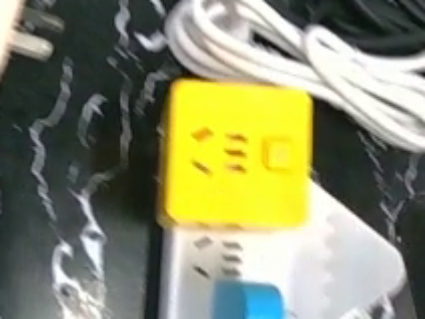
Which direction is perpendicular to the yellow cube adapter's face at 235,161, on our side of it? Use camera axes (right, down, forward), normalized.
(0.17, -0.13, -0.98)
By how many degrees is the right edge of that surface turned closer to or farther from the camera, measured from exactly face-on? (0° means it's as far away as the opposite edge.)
farther by 11 degrees
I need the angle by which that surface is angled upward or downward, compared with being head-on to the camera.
up by 7 degrees
